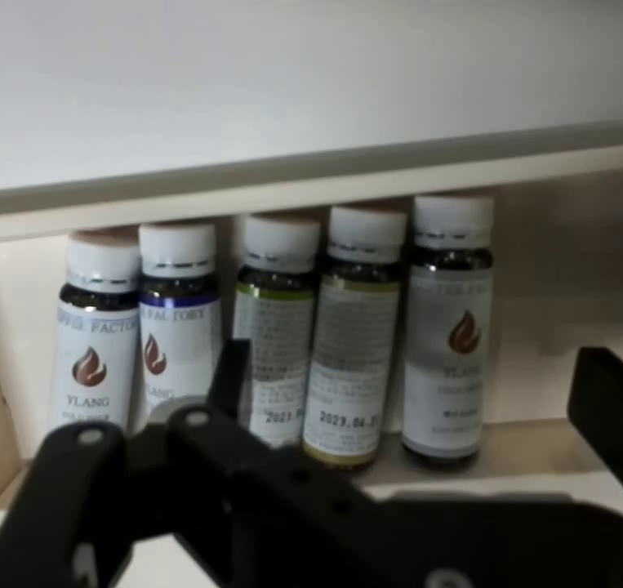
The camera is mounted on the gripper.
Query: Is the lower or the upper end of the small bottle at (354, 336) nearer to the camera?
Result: The upper end
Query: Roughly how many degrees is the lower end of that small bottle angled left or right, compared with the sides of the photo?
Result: Left by 7°
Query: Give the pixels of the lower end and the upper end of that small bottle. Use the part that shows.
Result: (338, 468) and (369, 208)
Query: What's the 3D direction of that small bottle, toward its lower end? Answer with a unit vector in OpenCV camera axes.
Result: x=-0.09, y=0.97, z=0.23
